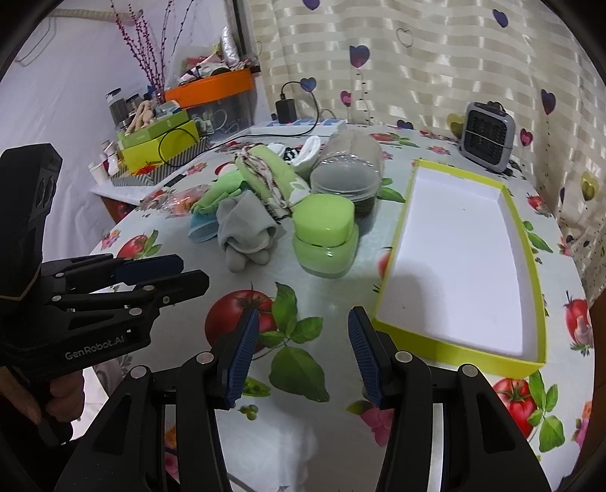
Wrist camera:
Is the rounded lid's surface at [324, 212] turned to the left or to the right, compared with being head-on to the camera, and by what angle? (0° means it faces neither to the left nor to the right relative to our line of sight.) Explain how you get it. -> Normal (right, down, forward): x=-0.14, y=-0.65, z=-0.75
Result: 6° to the left
